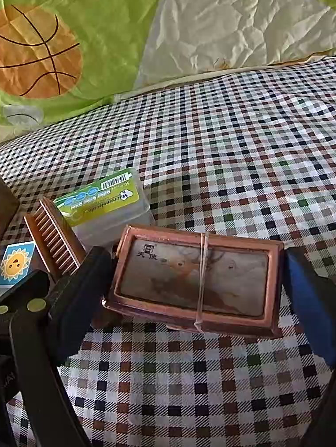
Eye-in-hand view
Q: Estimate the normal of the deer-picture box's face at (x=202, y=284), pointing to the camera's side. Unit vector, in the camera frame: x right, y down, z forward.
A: x=-0.19, y=-0.48, z=-0.86
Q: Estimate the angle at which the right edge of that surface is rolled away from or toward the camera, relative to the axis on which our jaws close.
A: 6° toward
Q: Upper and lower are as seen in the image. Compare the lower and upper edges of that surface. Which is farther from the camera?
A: Upper
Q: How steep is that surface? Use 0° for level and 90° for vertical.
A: 12°
